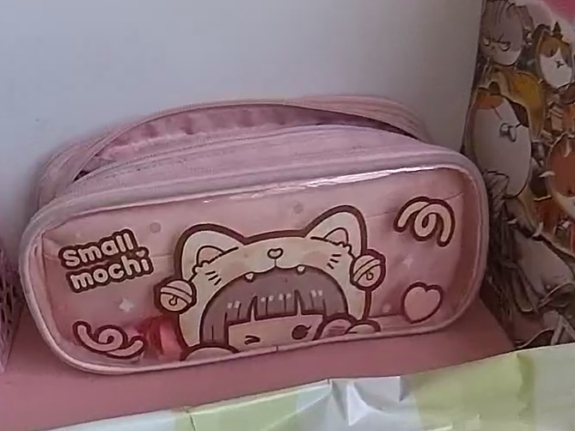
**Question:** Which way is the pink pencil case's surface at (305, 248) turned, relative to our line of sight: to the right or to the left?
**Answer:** to the right

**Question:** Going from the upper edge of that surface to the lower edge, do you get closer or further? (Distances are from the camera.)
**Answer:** further

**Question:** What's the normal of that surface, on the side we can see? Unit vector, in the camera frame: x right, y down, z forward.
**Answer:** x=0.30, y=0.40, z=-0.87

